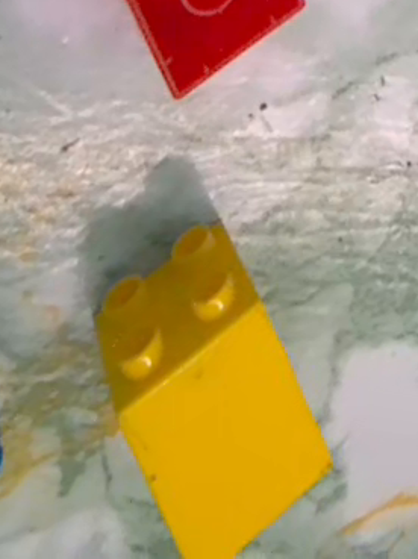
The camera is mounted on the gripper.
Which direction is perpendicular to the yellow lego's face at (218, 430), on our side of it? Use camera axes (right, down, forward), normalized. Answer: x=0.28, y=0.46, z=-0.85
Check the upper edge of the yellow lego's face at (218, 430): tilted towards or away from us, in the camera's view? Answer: towards us
